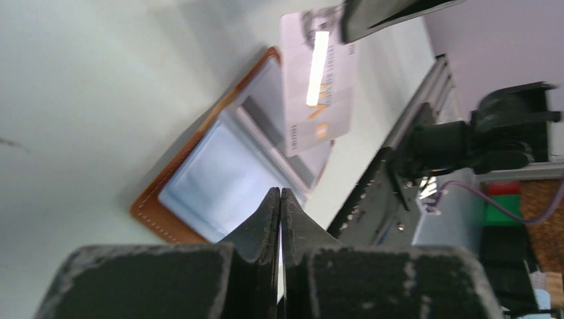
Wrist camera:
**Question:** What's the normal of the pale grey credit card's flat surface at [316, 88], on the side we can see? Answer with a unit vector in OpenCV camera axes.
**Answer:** x=0.50, y=0.52, z=-0.69

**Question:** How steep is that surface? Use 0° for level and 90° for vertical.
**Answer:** 39 degrees.

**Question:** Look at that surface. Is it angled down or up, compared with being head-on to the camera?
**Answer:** Down.

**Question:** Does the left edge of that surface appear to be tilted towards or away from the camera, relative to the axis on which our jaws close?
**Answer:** Towards the camera.

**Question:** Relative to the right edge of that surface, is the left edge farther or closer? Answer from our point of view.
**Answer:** Closer.

